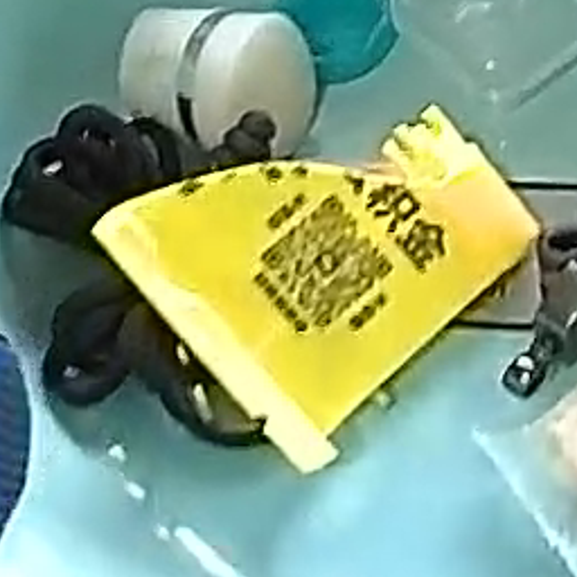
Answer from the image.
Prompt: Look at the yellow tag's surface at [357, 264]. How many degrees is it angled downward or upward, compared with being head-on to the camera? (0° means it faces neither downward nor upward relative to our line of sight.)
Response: 6° down

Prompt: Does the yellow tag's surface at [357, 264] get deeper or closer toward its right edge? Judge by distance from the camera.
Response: Deeper

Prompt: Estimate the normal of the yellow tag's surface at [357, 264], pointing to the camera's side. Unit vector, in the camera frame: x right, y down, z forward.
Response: x=0.22, y=0.12, z=-0.97

